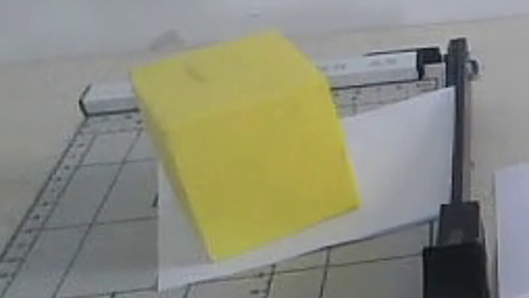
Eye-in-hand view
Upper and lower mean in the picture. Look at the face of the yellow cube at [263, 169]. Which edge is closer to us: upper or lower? The upper edge
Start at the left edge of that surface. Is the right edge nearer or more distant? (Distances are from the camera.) More distant
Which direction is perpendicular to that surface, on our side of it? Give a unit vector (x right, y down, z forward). x=0.30, y=0.40, z=-0.87
